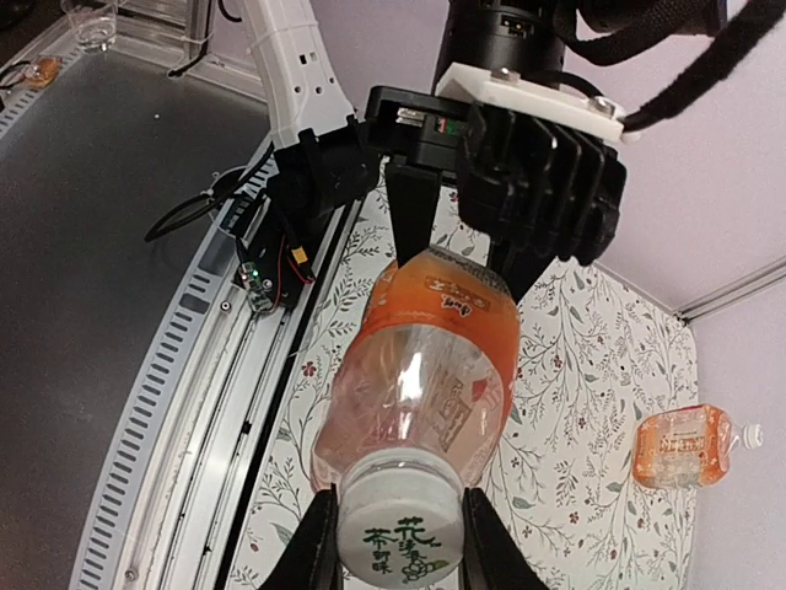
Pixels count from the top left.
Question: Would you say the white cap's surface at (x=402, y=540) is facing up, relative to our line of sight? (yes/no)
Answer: No.

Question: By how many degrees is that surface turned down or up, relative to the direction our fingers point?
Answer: 18° up.

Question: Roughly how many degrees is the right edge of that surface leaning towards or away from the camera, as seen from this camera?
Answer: 2° away.

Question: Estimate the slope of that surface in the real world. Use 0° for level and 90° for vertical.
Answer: 37°.

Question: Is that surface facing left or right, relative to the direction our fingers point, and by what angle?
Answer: 1° right.

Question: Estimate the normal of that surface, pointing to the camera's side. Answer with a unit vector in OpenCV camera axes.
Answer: x=0.01, y=0.13, z=-0.99

